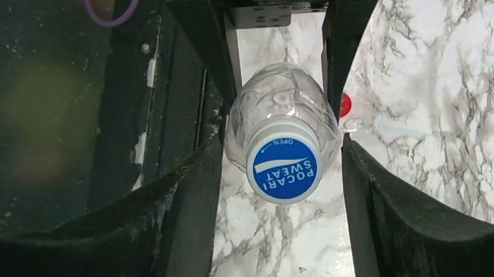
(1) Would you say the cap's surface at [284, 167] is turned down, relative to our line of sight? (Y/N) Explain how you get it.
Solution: Normal (right, down, forward): [-0.07, 0.30, -0.95]
Result: Y
